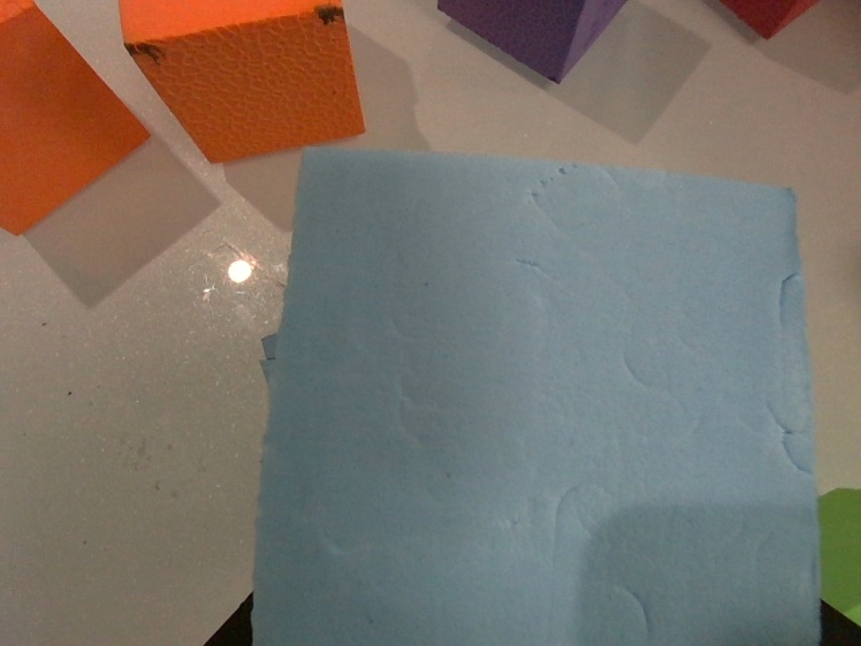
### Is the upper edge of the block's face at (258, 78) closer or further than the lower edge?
closer

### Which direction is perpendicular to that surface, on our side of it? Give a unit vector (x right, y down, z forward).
(0.22, 0.95, -0.21)

